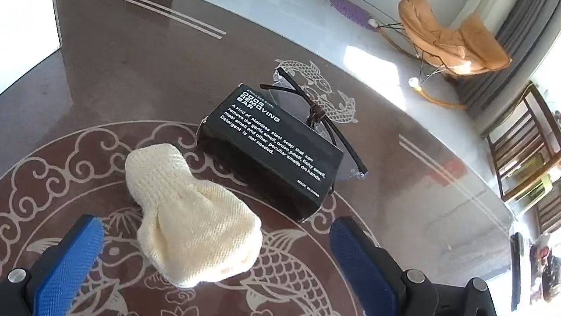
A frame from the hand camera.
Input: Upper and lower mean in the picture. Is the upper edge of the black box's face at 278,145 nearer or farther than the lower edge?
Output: farther
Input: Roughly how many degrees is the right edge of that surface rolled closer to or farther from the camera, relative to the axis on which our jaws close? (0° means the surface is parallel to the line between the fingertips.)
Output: farther from the camera by 10°
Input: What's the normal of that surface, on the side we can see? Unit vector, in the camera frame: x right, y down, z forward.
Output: x=0.38, y=-0.48, z=-0.79
